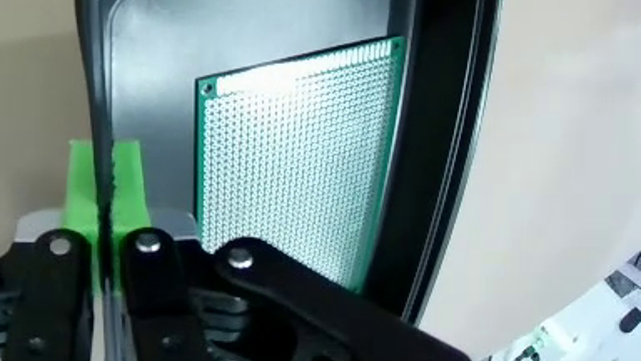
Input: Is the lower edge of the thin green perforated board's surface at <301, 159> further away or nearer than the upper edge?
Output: further away
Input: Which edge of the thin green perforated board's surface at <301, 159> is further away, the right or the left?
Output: the right edge
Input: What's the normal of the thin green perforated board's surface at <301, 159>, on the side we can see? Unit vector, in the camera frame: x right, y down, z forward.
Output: [0.48, 0.52, -0.70]
